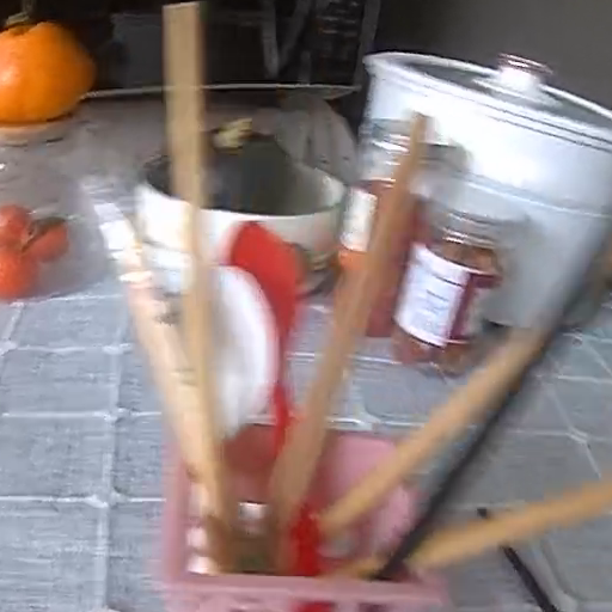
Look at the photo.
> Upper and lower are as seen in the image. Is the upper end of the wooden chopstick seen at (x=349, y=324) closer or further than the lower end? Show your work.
Ends: upper (x=428, y=117); lower (x=269, y=534)
Axis, lower to upper (right, down, forward): (0.35, -0.93, 0.14)
Result: further
